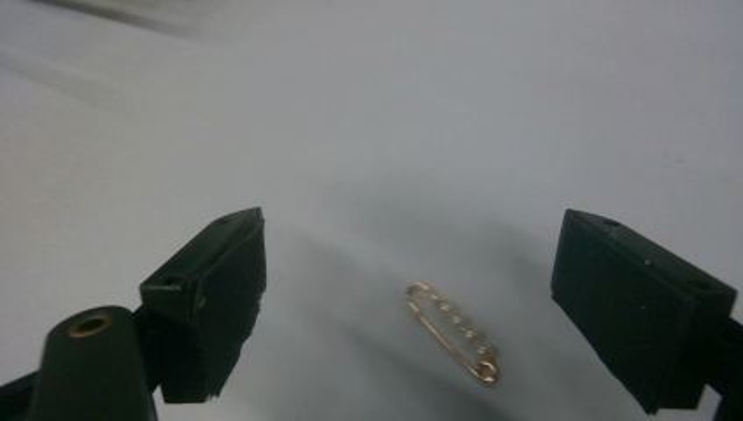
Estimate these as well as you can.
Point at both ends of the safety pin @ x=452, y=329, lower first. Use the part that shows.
x=500, y=377 and x=409, y=286
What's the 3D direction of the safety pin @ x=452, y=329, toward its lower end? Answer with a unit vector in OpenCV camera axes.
(0.64, 0.60, -0.48)
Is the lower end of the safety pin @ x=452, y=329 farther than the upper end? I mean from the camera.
No
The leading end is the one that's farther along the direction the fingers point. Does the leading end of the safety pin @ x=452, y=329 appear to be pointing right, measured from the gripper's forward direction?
No
